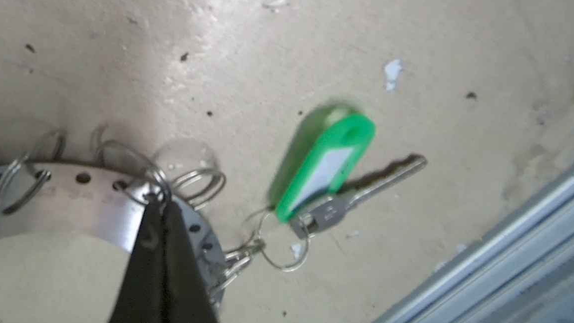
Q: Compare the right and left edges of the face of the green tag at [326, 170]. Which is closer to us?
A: left
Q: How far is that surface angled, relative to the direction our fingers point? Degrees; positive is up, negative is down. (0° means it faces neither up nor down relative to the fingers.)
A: -6
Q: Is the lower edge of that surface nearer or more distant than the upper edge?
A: more distant
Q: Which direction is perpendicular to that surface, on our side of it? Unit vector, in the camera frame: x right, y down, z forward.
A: [0.49, 0.75, -0.45]
